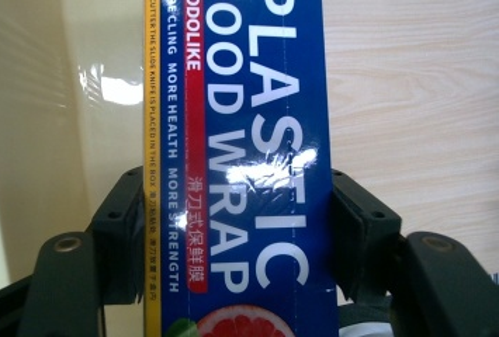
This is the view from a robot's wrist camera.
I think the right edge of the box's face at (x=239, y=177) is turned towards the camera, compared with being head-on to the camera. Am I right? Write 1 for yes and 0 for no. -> 0
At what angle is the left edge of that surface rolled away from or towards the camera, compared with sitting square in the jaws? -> Towards by 4 degrees
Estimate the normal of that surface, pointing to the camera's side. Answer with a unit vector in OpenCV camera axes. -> (0.23, -0.12, -0.97)
